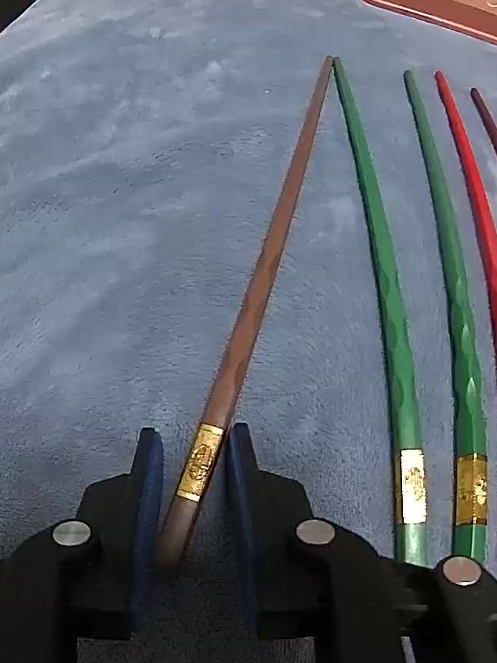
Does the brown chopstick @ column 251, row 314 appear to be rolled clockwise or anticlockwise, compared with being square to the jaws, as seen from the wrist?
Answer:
Clockwise.
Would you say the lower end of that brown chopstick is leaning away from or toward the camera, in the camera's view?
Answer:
Toward.
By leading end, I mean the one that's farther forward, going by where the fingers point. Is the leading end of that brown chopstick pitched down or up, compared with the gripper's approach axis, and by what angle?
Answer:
Up by 44°.
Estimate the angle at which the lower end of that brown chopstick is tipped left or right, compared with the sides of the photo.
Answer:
Left by 18°.
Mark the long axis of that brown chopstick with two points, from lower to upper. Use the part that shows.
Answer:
column 162, row 567 and column 329, row 58
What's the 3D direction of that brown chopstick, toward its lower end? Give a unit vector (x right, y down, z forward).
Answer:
(-0.27, 0.83, -0.49)
